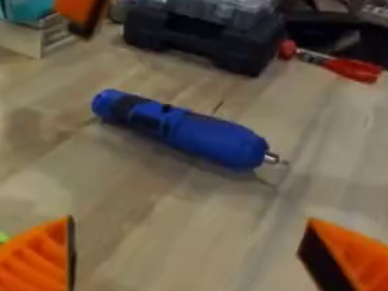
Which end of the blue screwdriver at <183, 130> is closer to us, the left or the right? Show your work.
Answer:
Ends: right <279, 163>; left <93, 98>
Axis, left to right (right, down, forward): (0.90, 0.35, -0.28)
Result: right
